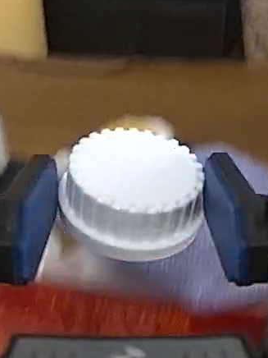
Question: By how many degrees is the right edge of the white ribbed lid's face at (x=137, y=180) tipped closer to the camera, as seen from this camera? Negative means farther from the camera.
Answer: -3

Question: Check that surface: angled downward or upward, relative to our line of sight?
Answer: Upward.

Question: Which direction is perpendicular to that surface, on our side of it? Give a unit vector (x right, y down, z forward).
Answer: x=0.03, y=-0.74, z=-0.67

